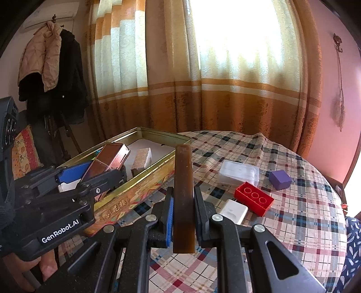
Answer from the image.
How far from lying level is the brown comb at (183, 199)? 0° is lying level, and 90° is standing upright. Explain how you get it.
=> Ends: upper (183, 144); lower (183, 253)
Axis, lower to upper (right, down, forward): [0.01, -0.77, 0.63]
Up: [-0.08, -0.90, -0.43]
Result: 25 degrees
